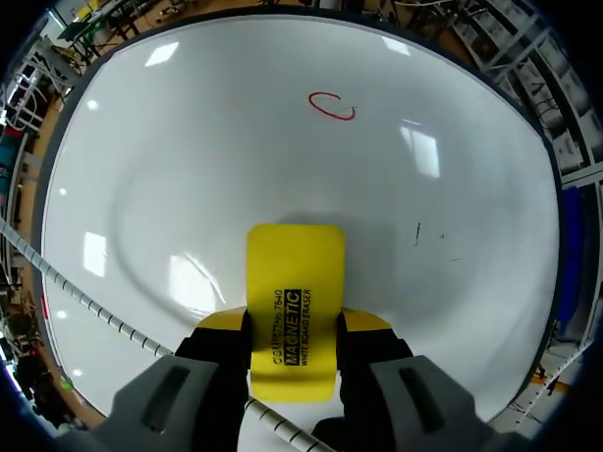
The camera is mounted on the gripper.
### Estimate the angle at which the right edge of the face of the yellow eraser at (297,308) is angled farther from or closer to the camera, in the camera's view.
2 degrees farther

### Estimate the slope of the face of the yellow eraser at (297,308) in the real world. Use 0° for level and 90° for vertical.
1 degree

